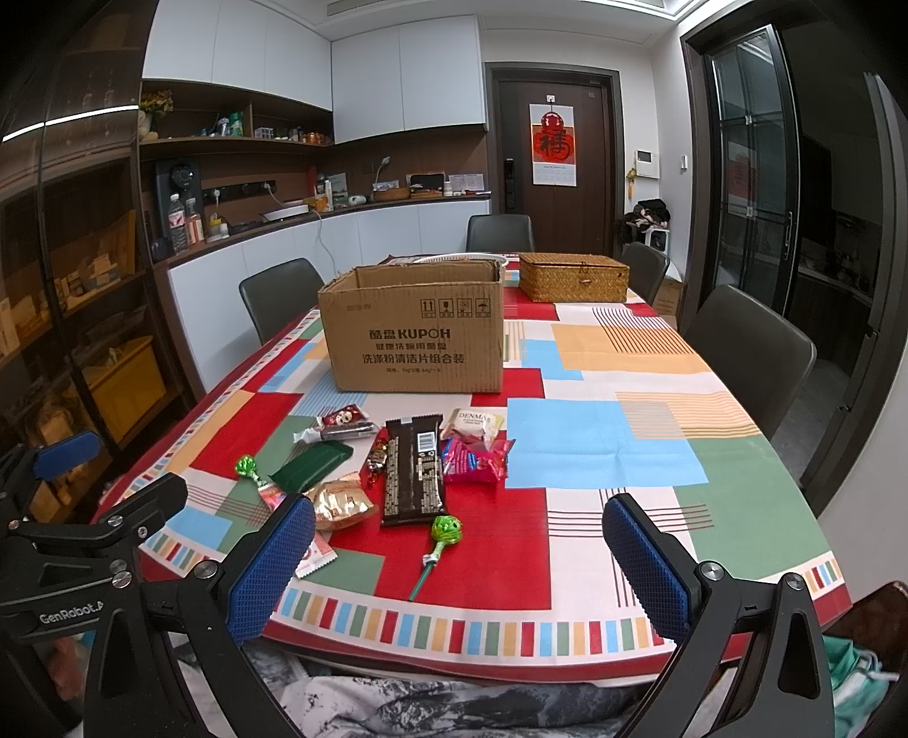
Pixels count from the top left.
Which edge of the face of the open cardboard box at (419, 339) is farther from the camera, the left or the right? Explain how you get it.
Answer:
Normal (right, down, forward): x=-0.12, y=0.49, z=-0.86
Result: the left edge
